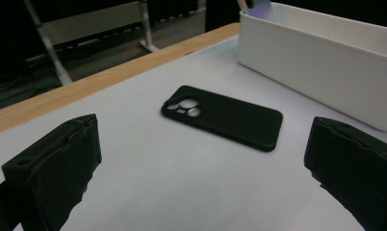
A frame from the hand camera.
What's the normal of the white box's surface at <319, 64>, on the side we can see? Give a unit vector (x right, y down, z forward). [-0.76, 0.48, -0.45]
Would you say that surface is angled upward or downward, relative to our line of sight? down
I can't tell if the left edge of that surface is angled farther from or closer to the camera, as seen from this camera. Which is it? farther
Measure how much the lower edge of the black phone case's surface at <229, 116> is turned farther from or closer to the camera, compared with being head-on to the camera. closer by 47 deg
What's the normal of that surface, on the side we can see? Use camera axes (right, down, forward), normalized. [0.01, -0.73, -0.69]
